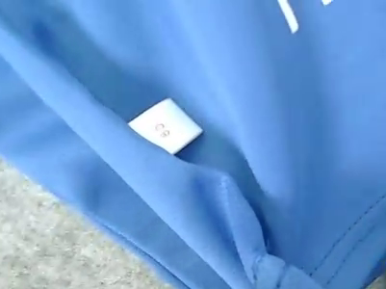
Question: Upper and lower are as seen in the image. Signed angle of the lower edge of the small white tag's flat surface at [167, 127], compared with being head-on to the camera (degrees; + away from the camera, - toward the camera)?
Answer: -12

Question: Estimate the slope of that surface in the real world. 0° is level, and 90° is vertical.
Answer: 27°.

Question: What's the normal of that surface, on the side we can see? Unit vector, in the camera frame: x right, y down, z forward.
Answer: x=-0.03, y=-0.17, z=-0.99

